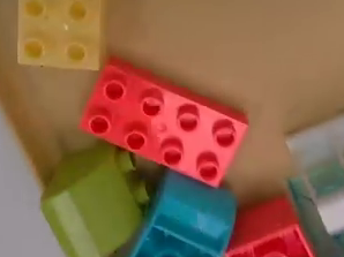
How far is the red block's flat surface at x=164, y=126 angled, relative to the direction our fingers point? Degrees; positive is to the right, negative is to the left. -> -3
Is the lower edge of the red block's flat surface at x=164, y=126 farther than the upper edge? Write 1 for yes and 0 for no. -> 1
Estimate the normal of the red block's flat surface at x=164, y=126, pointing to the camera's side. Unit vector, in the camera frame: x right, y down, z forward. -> x=-0.03, y=0.41, z=-0.91
